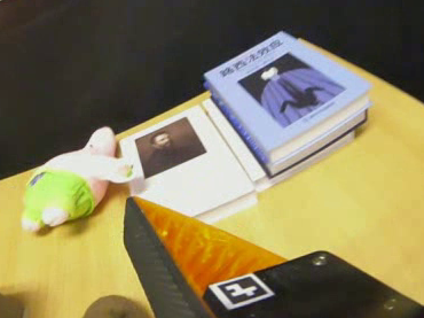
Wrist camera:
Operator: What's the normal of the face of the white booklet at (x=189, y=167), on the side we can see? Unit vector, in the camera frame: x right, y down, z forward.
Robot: [-0.28, -0.66, -0.70]
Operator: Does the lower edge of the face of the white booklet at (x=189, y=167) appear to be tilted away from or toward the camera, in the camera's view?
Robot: toward
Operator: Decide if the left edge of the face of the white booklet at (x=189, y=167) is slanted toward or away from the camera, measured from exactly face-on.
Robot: away
